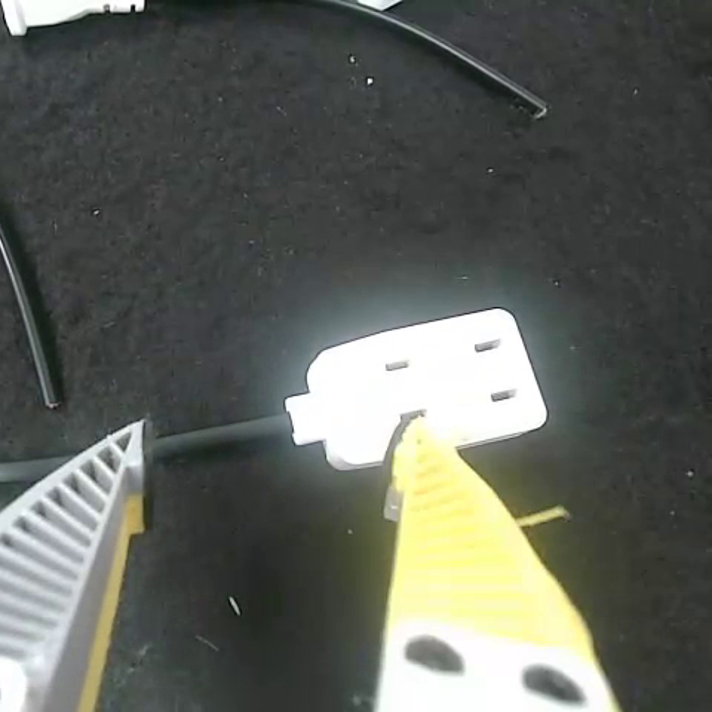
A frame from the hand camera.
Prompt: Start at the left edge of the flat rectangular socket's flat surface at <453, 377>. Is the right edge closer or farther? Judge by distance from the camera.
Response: farther

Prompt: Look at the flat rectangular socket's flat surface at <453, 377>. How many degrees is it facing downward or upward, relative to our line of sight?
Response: 18° upward

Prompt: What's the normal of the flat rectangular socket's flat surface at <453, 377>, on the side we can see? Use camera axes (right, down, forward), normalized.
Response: (0.21, -0.32, -0.92)

